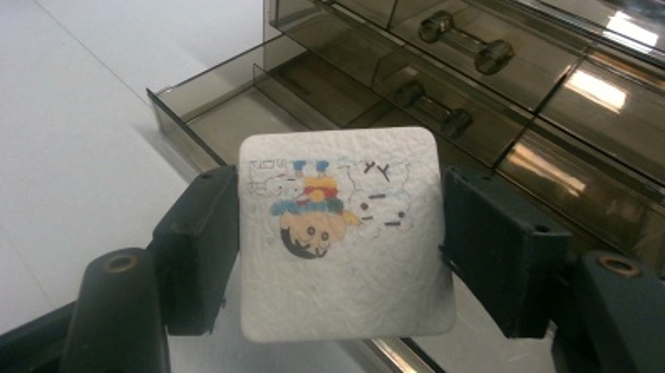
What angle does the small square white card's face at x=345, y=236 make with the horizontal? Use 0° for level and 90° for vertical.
29°.

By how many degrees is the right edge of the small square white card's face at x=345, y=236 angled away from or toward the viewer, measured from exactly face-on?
3° away.

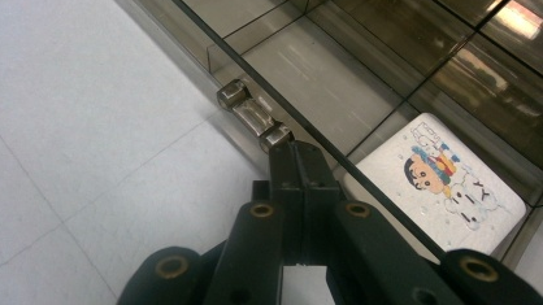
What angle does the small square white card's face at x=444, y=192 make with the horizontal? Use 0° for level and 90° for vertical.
5°.

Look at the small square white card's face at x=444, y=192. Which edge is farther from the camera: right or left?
Right.

